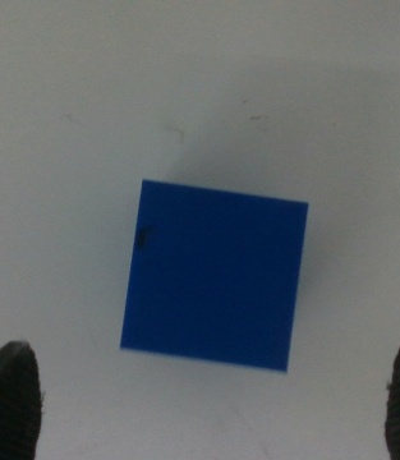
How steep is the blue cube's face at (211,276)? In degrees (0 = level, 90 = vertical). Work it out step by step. Normal (right, down, forward): [0.03, -0.09, -1.00]
Up: [0.02, -0.05, -1.00]
Result: 3 deg
